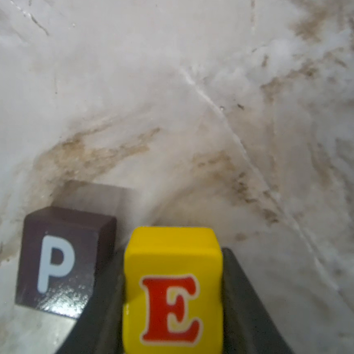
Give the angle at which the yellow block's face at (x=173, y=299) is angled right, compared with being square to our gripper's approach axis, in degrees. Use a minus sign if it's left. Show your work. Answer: Normal (right, down, forward): [0.02, 0.13, -0.99]
Fingers: [0.00, -0.64, 0.77]
Result: 1
